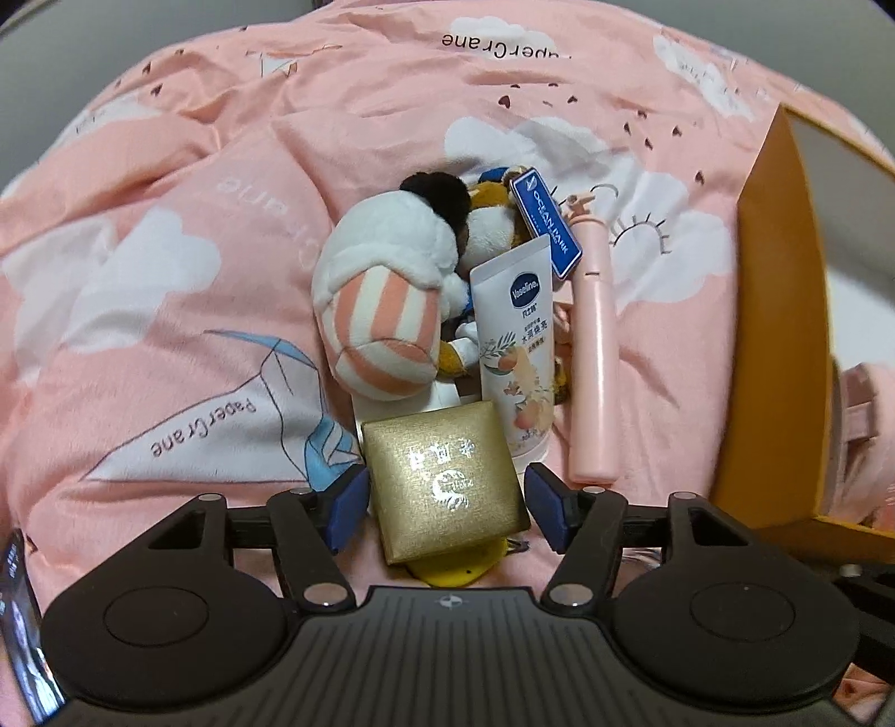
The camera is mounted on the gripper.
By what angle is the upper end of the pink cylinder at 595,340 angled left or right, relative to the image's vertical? left by 1 deg
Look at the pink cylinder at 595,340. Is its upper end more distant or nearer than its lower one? more distant
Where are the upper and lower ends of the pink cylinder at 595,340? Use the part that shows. 587,193 and 591,487
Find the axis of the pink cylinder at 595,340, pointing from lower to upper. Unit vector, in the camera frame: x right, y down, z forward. x=0.11, y=-0.95, z=0.31
